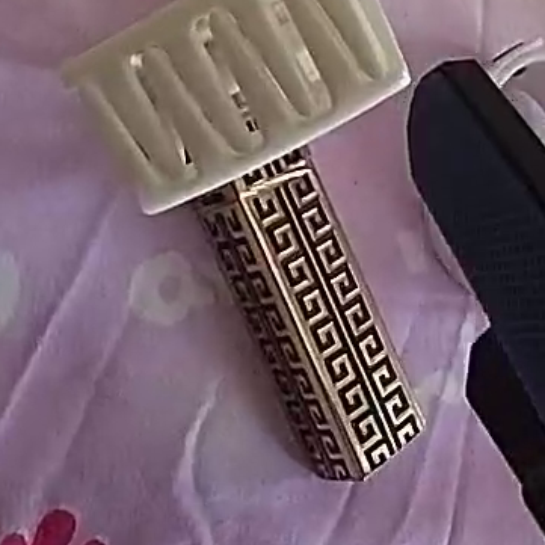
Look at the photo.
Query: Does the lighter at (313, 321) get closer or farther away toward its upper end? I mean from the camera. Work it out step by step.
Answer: Ends: upper (245, 170); lower (379, 471)
Axis, lower to upper (right, down, forward): (-0.41, -0.90, -0.15)
Result: Closer.
